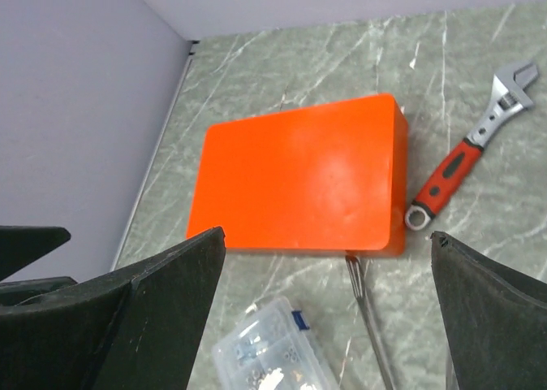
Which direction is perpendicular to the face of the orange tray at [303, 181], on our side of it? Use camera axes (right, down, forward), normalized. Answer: (-0.57, -0.29, -0.77)
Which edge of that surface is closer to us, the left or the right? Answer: the right edge
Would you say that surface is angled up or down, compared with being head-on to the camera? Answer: up
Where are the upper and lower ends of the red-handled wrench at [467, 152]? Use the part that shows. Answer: [535, 63] and [409, 228]
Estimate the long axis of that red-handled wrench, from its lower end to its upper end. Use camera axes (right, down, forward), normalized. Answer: (0.60, -0.79, -0.12)
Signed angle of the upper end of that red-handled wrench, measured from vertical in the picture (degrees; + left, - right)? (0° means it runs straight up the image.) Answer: -37
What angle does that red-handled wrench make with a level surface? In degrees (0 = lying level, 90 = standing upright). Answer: 2 deg
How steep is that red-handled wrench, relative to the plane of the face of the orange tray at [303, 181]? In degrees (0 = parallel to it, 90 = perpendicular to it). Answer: 1 deg
